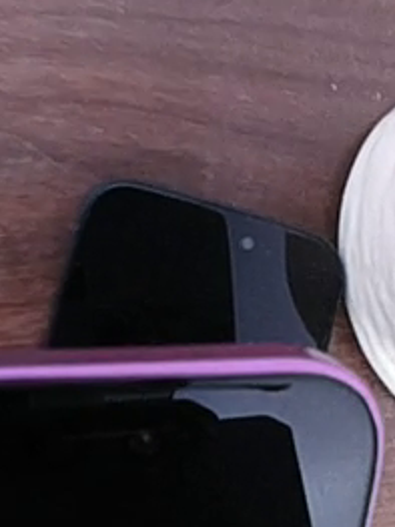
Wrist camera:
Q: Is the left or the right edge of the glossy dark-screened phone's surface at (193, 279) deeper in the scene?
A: Right.
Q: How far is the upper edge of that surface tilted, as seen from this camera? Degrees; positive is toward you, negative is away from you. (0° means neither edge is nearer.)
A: -2
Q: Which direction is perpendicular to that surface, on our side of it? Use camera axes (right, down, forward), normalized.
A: x=0.20, y=-0.06, z=-0.98
